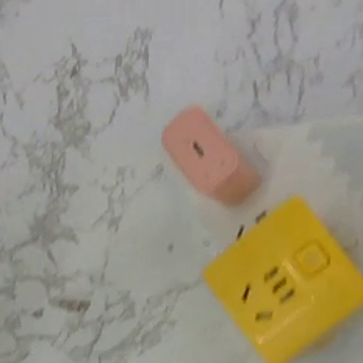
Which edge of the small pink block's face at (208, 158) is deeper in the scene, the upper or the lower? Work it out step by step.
Normal (right, down, forward): [-0.32, -0.24, -0.92]
Result: upper

